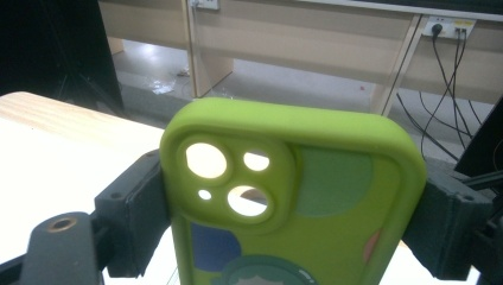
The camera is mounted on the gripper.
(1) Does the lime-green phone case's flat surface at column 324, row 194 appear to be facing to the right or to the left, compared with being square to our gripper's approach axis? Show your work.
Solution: Normal (right, down, forward): (-0.14, 0.39, -0.91)
Fingers: (0.00, -0.31, 0.95)
Result: Left
